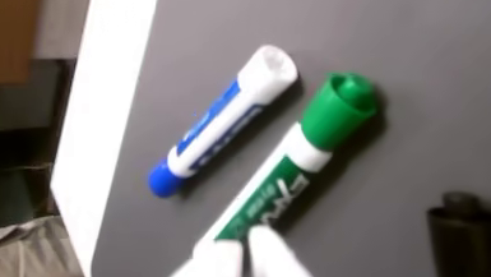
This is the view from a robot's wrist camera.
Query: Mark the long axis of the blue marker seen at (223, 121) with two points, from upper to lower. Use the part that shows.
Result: (287, 55) and (154, 192)
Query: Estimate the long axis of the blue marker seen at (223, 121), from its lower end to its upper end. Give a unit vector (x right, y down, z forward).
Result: [0.53, -0.48, -0.70]
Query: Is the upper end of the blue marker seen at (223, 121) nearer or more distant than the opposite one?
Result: Nearer.
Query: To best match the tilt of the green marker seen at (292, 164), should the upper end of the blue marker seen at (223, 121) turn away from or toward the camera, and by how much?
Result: Turn it away from the camera by 6°.
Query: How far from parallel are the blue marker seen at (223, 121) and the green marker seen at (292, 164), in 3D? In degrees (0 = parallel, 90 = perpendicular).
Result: 9°.
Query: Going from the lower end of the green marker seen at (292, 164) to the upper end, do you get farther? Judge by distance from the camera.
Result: Nope.
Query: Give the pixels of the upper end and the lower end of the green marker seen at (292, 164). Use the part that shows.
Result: (366, 79) and (214, 254)
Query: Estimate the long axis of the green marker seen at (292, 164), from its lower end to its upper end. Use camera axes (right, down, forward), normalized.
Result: [0.48, -0.61, -0.63]
